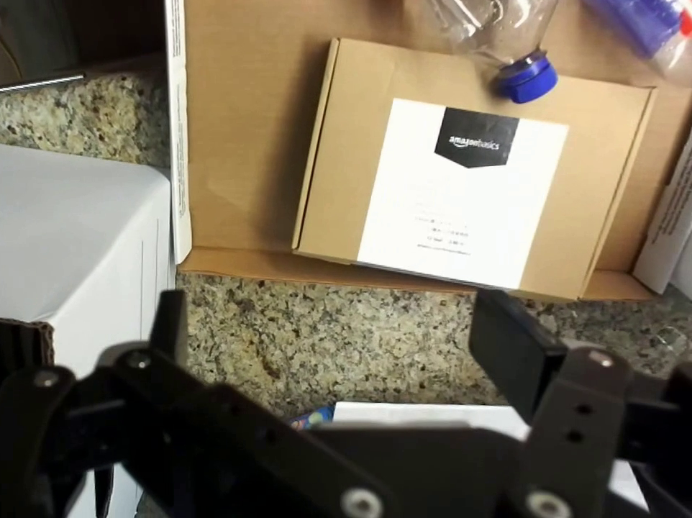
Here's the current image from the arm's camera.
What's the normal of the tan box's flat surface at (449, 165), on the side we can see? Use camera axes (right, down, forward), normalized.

[0.07, 0.34, -0.94]

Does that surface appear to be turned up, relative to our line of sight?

no

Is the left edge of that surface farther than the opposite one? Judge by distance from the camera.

no

